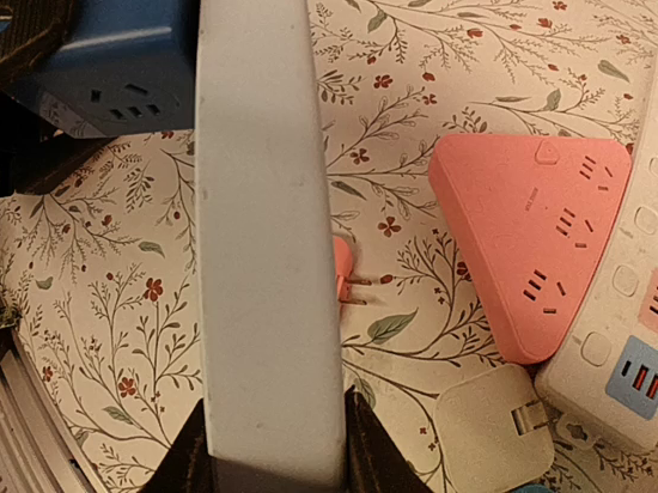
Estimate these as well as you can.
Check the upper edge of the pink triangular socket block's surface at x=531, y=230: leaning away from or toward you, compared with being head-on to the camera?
away
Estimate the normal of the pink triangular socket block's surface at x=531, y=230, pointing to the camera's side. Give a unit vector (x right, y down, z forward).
(-0.08, -0.31, -0.95)
